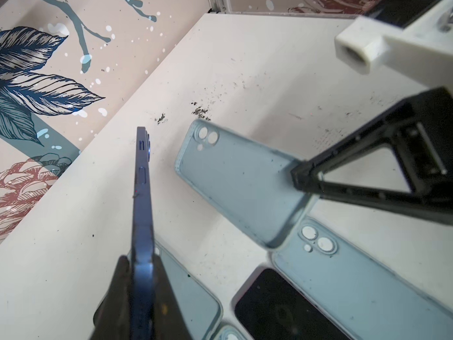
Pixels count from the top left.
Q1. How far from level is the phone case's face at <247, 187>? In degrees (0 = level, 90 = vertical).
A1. 13 degrees

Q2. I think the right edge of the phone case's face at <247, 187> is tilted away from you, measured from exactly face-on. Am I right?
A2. No

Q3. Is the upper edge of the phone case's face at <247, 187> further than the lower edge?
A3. Yes

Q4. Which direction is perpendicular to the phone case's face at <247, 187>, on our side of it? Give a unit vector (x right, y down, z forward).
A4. (-0.32, -0.28, -0.90)

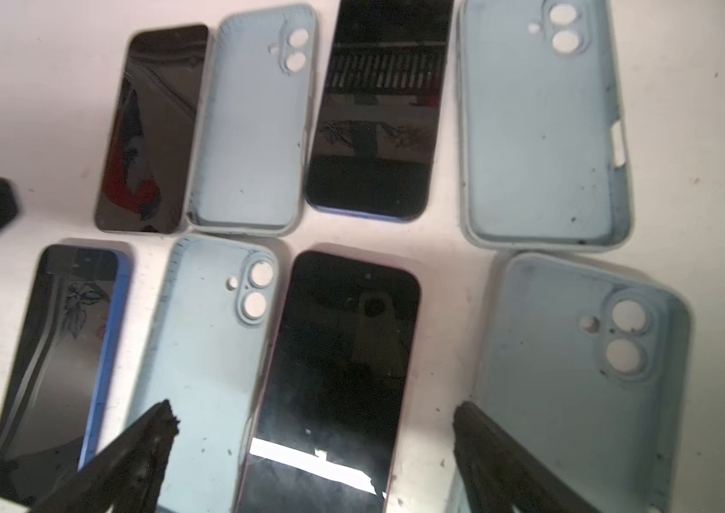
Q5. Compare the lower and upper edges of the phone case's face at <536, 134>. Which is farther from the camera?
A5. Upper

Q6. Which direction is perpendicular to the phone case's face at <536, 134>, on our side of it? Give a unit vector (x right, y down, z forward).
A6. (-0.03, -0.19, -0.98)

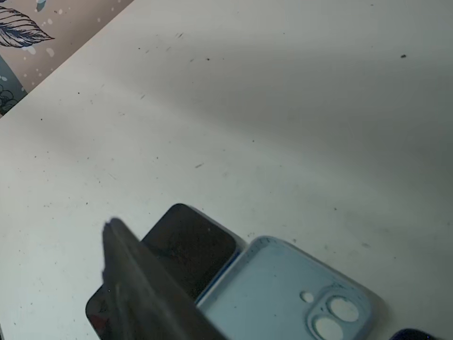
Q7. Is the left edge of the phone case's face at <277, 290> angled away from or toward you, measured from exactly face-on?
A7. Away

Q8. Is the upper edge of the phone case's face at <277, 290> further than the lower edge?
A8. Yes

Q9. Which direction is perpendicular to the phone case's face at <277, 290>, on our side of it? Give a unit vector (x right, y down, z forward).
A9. (-0.23, -0.61, -0.76)

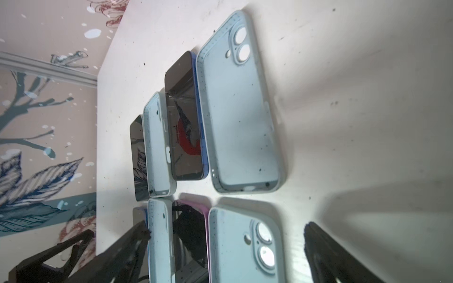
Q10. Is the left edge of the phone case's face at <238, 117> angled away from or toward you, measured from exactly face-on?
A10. Away

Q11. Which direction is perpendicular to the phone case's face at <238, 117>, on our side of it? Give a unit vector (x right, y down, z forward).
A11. (-0.69, -0.02, -0.73)

